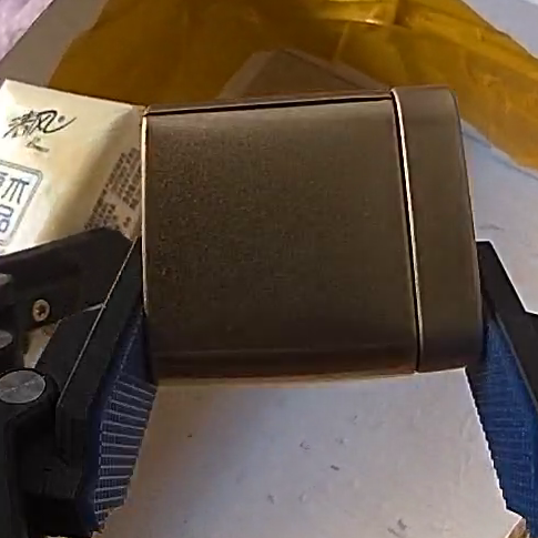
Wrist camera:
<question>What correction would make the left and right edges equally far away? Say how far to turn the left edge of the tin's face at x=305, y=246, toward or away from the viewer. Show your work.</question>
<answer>Normal (right, down, forward): x=-0.11, y=-0.10, z=-0.99
Result: turn it 3 degrees toward the viewer</answer>
